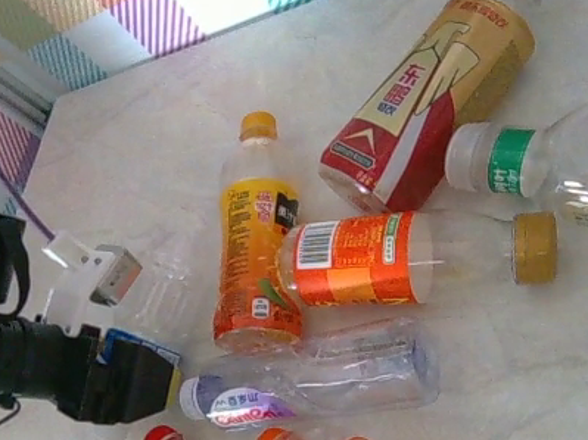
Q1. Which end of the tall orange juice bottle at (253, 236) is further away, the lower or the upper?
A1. The upper end

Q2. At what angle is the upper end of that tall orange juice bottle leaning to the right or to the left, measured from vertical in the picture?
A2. To the right by 1°

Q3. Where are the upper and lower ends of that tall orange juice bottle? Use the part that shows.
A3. (254, 112) and (251, 352)

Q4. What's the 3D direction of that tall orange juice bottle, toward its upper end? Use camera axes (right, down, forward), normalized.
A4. (-0.03, -0.82, 0.57)

